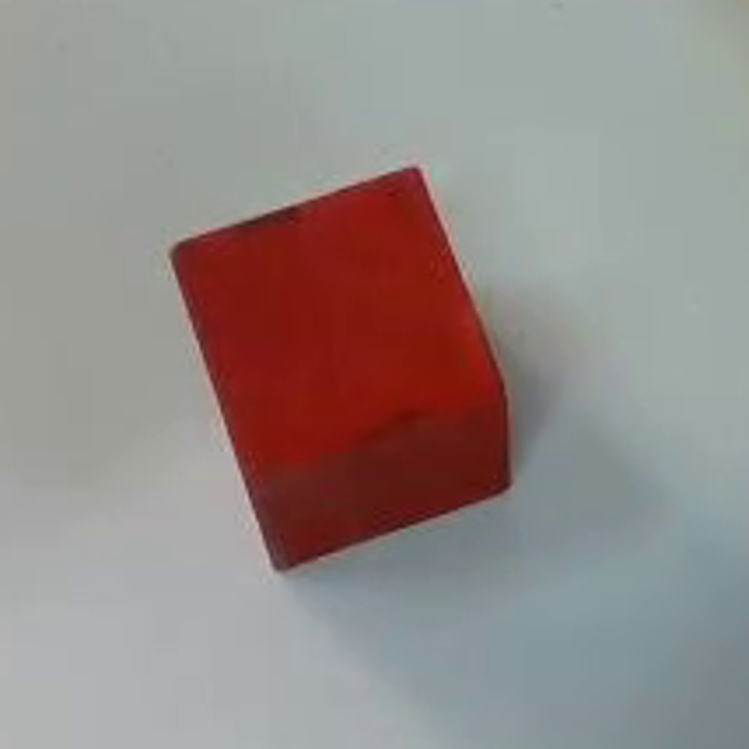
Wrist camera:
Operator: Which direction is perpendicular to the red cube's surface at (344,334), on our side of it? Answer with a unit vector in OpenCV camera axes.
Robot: [-0.11, -0.41, -0.91]
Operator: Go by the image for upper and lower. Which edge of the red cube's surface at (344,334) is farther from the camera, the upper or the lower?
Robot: Upper
